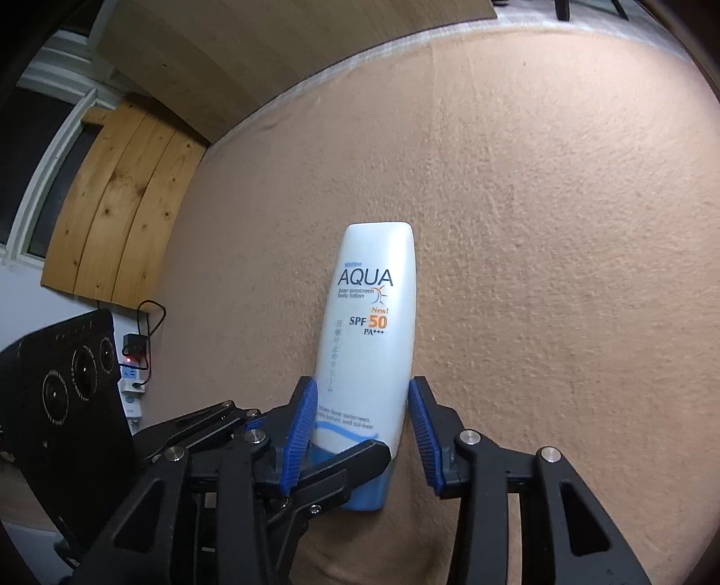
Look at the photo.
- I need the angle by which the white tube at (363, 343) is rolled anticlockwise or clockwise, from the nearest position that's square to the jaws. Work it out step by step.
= Ends: upper (376, 218); lower (349, 468)
Axis, lower to upper (right, down, forward): [0.11, -0.96, 0.25]
Fingers: [0.00, -0.19, 0.98]
Result: clockwise by 7°
